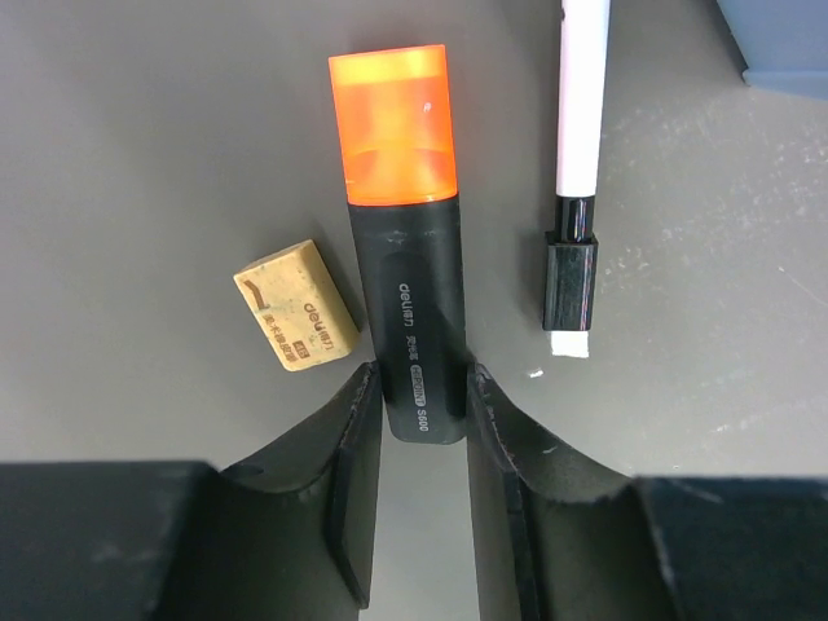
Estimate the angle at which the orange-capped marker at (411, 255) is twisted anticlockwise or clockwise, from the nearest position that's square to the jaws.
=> 5 degrees anticlockwise
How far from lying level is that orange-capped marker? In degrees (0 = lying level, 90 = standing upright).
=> 3 degrees
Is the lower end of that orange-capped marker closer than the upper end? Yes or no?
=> No
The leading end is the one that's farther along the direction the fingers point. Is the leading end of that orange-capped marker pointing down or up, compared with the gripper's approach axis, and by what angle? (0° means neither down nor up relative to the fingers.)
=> 68 degrees up
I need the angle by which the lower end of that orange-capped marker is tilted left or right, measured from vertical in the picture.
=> 6 degrees right
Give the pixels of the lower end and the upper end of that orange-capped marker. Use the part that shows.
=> (431, 445) and (390, 49)
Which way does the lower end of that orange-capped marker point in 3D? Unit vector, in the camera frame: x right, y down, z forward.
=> [0.09, 0.89, 0.45]
